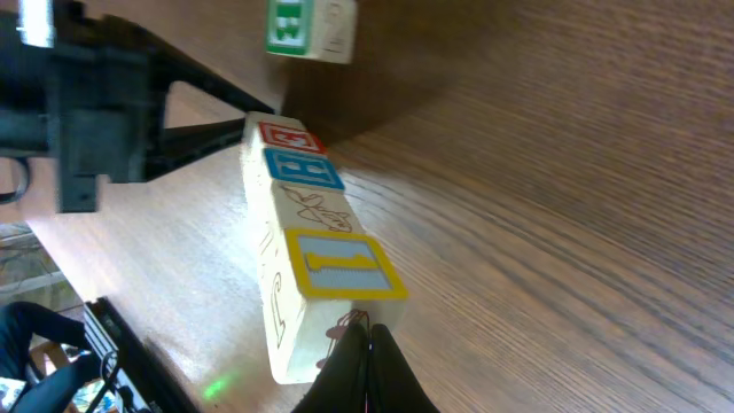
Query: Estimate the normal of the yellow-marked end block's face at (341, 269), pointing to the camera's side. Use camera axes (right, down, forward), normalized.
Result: [0.23, -0.85, -0.47]
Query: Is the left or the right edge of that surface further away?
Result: The right edge.
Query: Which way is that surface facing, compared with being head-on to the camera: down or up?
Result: Up.
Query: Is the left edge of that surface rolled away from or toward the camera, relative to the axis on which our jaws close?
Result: Toward the camera.
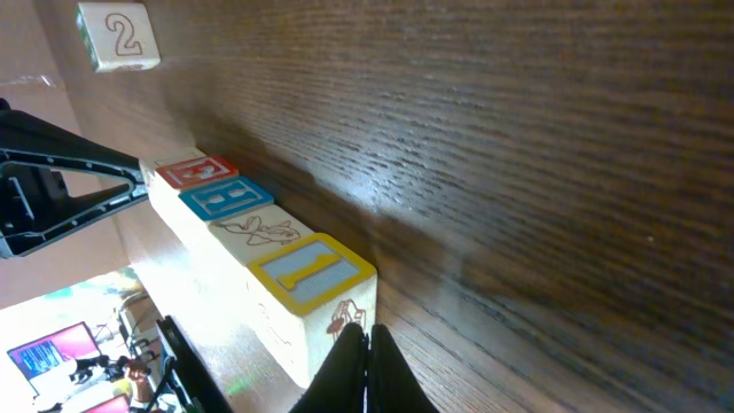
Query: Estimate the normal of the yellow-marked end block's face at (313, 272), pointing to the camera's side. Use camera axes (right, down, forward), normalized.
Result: [0.01, -0.86, -0.50]
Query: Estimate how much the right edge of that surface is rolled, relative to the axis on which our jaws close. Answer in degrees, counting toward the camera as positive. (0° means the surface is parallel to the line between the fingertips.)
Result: 0
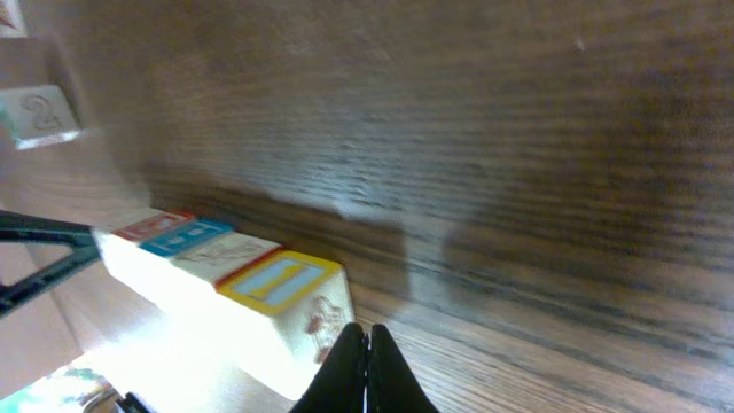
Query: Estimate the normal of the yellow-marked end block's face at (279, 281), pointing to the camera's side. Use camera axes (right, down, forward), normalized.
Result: [-0.08, -0.93, -0.35]
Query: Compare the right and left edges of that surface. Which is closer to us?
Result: The right edge.
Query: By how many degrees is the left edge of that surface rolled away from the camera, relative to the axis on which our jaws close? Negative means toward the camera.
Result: 5
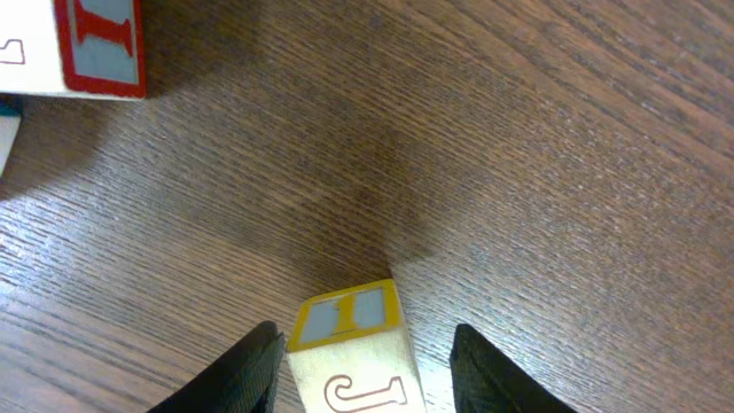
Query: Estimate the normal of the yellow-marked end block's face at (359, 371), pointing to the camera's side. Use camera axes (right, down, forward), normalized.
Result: [0.00, 0.07, -1.00]
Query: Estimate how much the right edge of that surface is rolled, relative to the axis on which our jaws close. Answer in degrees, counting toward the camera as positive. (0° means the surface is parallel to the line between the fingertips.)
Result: 0
